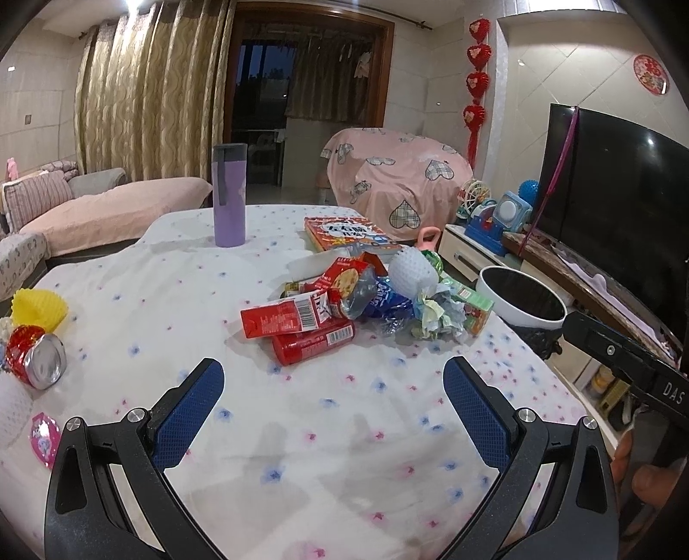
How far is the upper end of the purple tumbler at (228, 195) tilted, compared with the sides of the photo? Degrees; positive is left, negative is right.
1

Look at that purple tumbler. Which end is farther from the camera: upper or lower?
Lower.

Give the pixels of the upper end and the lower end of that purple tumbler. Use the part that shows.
(229, 143) and (231, 247)

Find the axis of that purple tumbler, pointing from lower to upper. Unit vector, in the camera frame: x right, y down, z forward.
[0.13, -0.85, -0.51]

